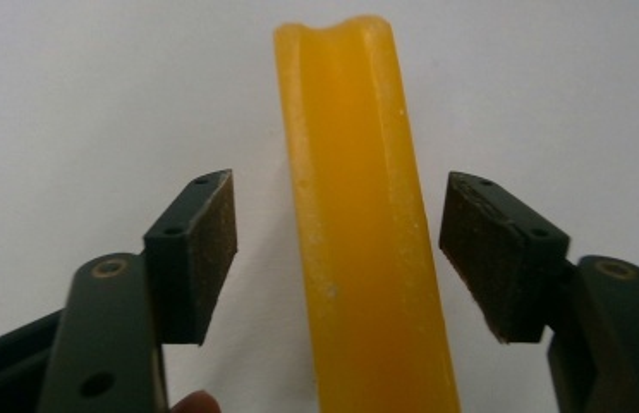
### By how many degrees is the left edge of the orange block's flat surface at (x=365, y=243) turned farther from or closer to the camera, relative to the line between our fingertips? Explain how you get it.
Normal (right, down, forward): x=-0.03, y=-0.12, z=-0.99
Line between the fingertips: x=1.00, y=0.00, z=0.01
Result: Farther by 2 degrees.

